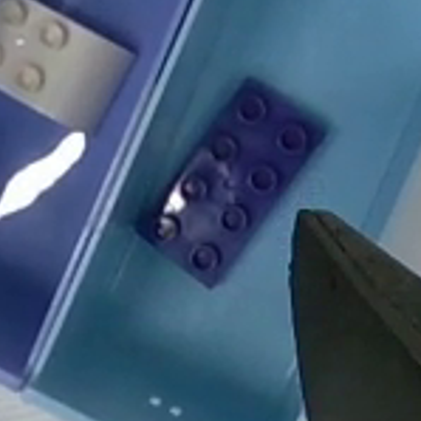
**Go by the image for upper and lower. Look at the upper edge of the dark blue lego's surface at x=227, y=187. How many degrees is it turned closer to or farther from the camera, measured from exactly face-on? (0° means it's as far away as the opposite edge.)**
2 degrees closer.

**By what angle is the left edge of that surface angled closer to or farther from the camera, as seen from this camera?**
2 degrees farther.

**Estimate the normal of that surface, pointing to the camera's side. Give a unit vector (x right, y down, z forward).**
x=-0.05, y=0.06, z=-1.00

